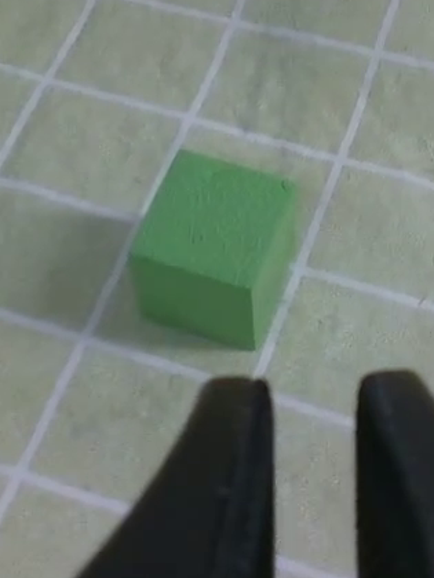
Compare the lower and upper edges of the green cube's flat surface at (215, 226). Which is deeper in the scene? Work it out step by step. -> Normal (right, down, forward): [-0.03, -0.50, -0.87]
Result: Upper
